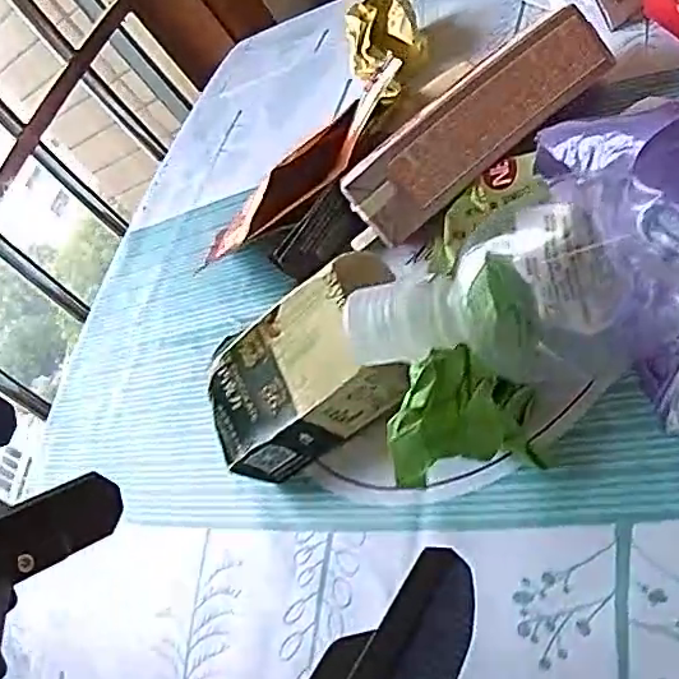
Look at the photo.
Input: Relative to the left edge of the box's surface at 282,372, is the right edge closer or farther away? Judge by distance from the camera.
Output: closer
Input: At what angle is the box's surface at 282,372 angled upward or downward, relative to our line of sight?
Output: 0°
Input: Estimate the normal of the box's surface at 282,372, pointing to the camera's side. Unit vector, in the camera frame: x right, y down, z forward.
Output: x=-0.63, y=-0.04, z=-0.78
